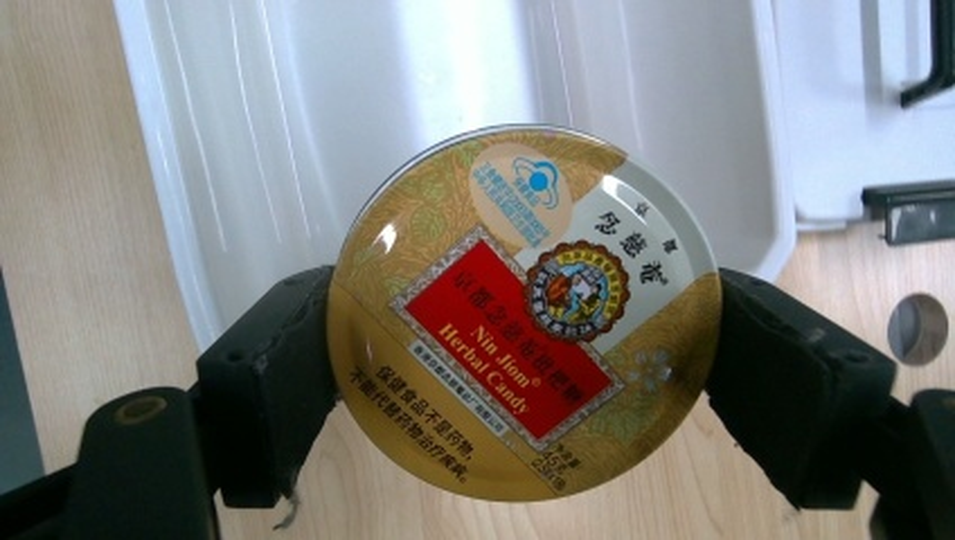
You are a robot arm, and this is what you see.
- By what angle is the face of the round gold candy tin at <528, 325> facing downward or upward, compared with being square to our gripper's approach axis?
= Up by 5 degrees
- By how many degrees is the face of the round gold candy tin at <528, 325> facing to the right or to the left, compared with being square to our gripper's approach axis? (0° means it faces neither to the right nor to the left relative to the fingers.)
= Right by 1 degree
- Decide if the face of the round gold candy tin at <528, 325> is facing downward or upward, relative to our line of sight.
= Down
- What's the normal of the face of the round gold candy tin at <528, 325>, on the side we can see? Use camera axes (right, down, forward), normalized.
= (0.03, 0.22, -0.97)
